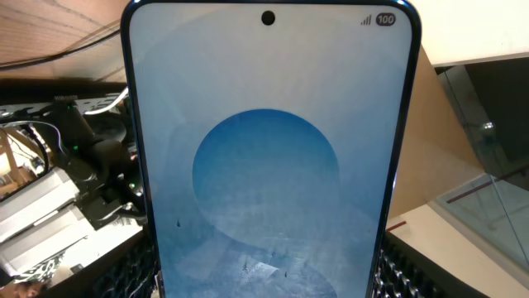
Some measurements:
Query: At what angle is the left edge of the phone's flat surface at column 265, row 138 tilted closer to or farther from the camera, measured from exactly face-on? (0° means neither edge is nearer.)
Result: 1 deg farther
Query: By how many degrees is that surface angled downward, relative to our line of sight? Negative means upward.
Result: 16
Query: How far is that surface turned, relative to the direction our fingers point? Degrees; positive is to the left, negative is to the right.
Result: 1
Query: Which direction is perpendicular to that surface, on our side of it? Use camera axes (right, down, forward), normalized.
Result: (-0.02, 0.31, -0.95)
